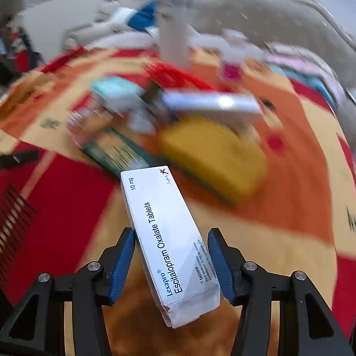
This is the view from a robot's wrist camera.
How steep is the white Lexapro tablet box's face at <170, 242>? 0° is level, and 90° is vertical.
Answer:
11 deg
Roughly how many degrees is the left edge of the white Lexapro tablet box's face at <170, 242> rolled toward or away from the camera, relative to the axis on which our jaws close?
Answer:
4 deg toward the camera
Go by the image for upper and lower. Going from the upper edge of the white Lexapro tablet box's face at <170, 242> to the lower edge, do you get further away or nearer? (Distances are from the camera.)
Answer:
Nearer
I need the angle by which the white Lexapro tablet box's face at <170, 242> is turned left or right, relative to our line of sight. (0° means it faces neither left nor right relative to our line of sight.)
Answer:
6 deg right
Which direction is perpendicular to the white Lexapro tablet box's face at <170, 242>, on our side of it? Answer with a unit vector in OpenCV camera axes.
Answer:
(0.12, -0.66, -0.74)
